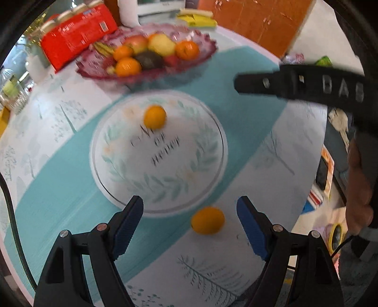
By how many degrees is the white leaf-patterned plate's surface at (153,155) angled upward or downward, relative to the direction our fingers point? 37 deg up
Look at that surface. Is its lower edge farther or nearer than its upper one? nearer
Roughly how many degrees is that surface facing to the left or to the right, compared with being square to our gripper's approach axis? 7 deg right
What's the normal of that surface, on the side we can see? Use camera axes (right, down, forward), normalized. (0.11, -0.40, -0.91)
